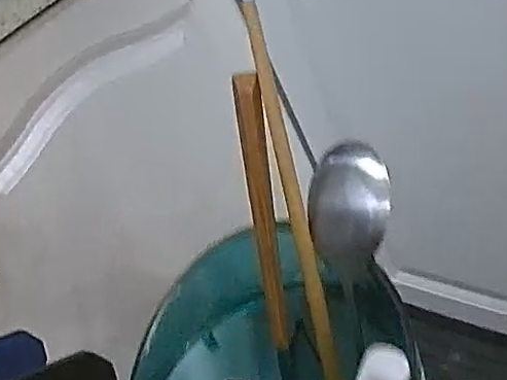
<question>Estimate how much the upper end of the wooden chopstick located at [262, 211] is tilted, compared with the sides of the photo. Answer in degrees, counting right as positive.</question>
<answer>-7</answer>
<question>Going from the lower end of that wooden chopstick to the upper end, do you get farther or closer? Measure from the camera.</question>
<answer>closer</answer>
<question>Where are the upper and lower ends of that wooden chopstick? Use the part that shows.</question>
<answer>[245, 72] and [282, 350]</answer>
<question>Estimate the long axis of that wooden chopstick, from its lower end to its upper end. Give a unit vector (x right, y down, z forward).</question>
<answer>x=-0.13, y=-0.96, z=-0.23</answer>
